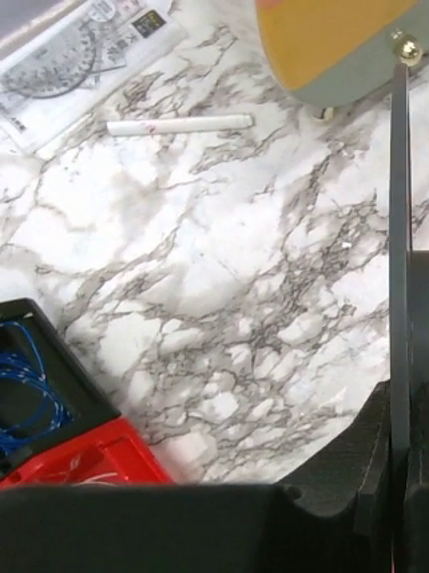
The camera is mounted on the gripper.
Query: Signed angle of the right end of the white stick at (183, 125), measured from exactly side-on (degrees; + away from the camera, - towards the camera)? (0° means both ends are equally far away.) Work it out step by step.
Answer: Ends: right (253, 121); left (107, 129)
Axis, left to right (right, down, forward): [0.97, -0.12, -0.23]
Result: -14
